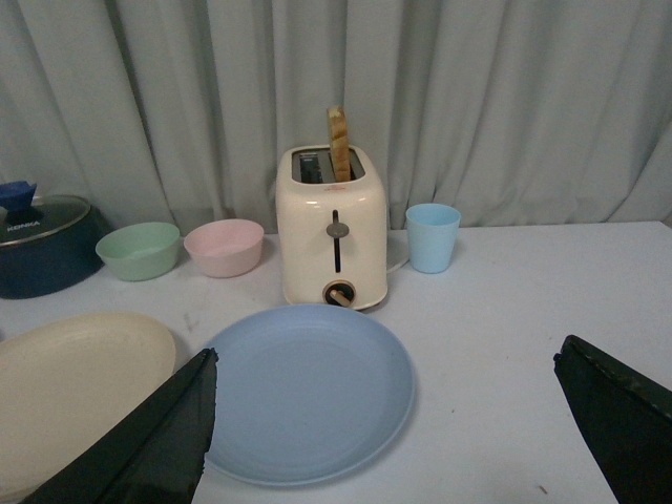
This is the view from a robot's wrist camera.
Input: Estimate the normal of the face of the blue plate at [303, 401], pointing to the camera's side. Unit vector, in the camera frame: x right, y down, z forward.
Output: x=-0.03, y=-0.87, z=-0.49
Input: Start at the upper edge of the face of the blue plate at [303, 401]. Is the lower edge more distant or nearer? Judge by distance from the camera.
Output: Nearer.
